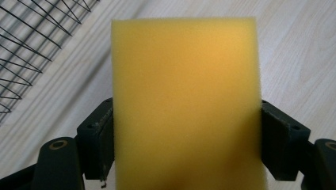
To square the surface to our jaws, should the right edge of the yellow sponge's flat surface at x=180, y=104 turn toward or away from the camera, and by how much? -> Turn it toward the camera by 2 degrees.
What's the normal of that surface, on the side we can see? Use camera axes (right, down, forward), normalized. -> [0.03, 0.02, -1.00]
